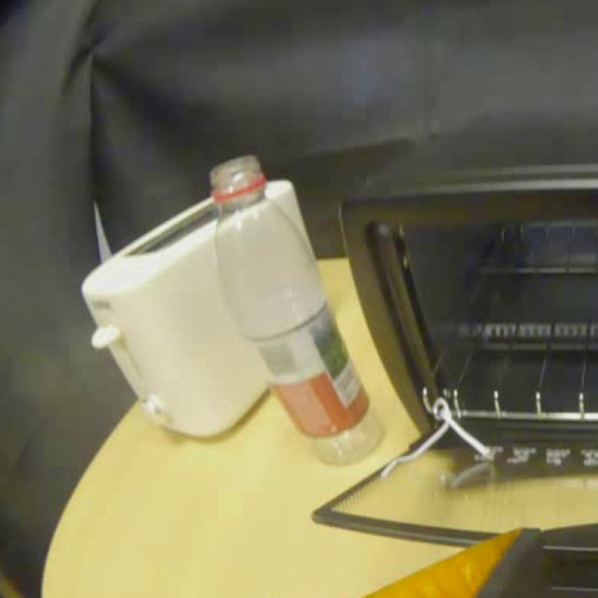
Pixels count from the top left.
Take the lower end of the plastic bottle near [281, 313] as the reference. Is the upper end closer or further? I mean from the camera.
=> Closer
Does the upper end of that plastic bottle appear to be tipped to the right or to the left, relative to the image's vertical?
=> To the left
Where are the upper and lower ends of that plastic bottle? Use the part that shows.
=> [232, 159] and [360, 458]
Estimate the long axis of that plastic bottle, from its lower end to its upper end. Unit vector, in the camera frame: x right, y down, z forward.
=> x=-0.35, y=-0.87, z=-0.34
